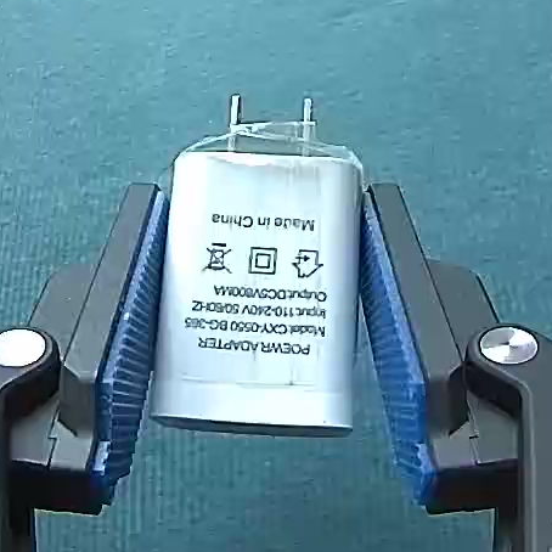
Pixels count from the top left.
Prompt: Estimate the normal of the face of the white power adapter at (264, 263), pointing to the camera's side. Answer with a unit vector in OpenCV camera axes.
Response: [0.00, -0.29, -0.96]

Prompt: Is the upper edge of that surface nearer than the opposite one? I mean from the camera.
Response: No

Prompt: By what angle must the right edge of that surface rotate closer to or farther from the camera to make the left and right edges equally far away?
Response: Turn it farther from the camera by 1°

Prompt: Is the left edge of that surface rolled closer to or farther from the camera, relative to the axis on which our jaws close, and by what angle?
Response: 0°

